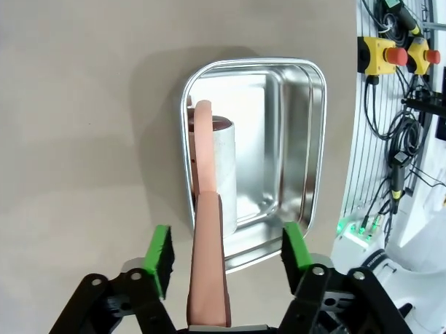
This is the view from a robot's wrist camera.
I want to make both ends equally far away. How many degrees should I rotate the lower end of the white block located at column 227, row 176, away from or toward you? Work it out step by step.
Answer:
Ends: lower column 232, row 237; upper column 221, row 115
Axis, upper to lower (right, down, forward): x=0.08, y=0.91, z=0.41
Result: Turn it 28° toward me.
